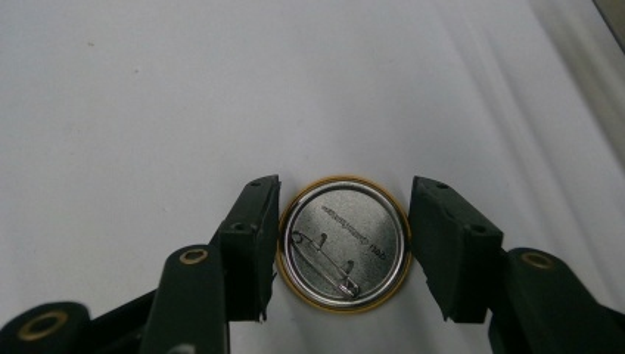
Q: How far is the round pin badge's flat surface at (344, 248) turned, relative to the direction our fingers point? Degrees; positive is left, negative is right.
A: 2
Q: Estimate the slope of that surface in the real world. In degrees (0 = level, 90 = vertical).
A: 3°.
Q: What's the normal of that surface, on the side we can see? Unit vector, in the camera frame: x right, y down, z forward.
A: x=-0.02, y=-0.30, z=-0.95
